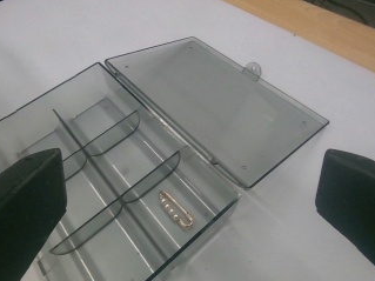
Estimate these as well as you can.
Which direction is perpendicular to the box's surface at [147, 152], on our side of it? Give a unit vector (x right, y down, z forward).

x=-0.01, y=-0.53, z=-0.85

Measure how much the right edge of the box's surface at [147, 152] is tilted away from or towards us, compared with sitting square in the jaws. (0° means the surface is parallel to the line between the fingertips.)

6 degrees towards.

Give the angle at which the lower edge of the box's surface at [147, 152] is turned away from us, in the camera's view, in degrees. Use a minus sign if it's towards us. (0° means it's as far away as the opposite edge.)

-30

